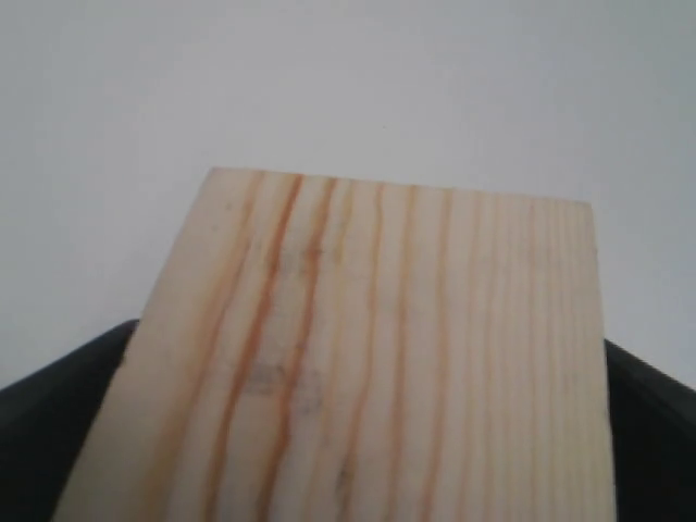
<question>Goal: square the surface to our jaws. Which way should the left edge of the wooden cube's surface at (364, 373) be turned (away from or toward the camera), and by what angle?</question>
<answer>turn it toward the camera by 4°</answer>
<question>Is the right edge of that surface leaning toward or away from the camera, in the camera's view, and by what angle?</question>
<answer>toward by 1°</answer>
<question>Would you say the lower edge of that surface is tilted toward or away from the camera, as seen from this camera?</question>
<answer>toward</answer>
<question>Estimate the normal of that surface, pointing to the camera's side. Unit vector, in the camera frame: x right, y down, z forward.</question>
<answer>[-0.05, -0.53, -0.85]</answer>
